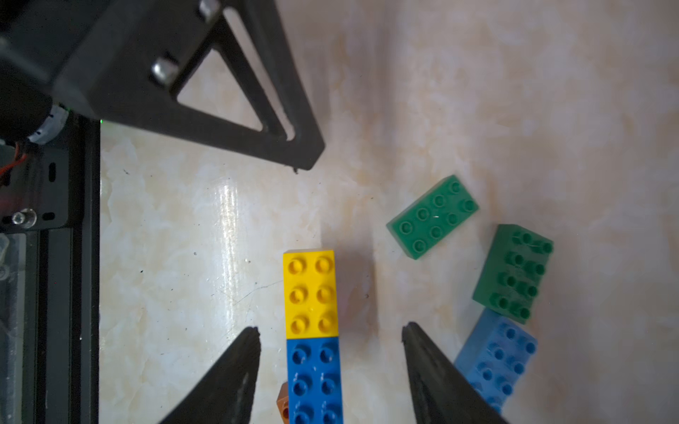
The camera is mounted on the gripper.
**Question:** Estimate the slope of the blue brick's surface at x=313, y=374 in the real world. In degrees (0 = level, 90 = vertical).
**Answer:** 0°.

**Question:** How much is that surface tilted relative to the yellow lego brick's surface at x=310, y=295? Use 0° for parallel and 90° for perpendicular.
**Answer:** 3°.

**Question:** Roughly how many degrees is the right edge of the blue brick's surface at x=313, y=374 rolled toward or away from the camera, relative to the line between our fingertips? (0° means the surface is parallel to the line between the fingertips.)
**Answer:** 0°.

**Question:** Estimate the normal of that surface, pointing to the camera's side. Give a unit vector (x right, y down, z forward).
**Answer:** [0.02, -0.06, -1.00]

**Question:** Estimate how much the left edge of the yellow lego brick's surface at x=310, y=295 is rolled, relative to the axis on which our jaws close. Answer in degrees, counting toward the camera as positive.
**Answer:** 2

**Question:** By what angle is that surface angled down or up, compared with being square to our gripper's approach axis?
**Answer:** 33° up.

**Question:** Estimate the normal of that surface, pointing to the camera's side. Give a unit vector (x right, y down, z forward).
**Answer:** [0.06, -0.10, -0.99]

